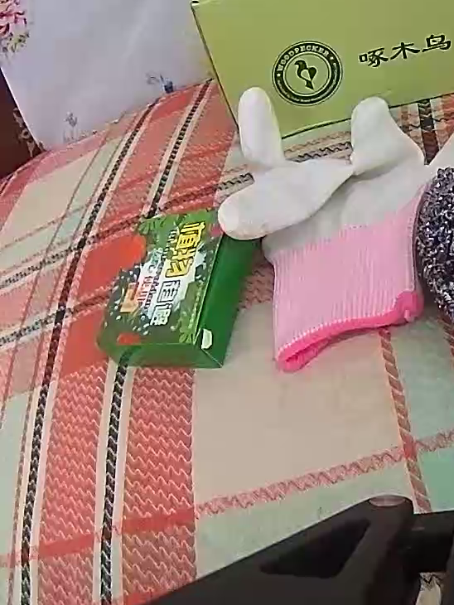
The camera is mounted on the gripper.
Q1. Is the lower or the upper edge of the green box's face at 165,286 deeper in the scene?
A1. The upper edge

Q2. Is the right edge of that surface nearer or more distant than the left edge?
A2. Nearer

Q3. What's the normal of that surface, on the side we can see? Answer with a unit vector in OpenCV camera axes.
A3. (-0.55, -0.50, -0.67)

